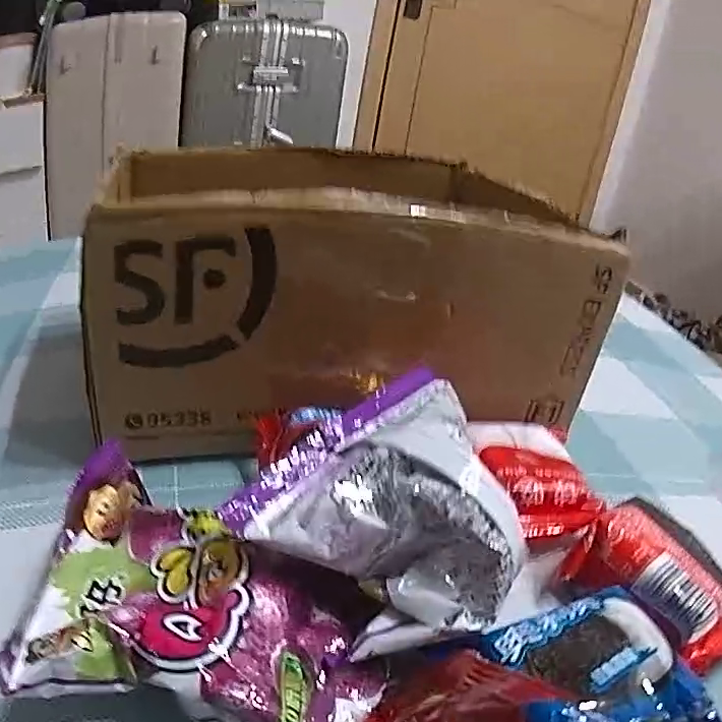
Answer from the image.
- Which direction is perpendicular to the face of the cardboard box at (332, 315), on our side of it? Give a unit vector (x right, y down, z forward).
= [0.22, 0.43, -0.87]
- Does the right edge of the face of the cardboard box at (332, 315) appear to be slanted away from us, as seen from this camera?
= yes
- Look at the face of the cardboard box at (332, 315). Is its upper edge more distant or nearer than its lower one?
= nearer
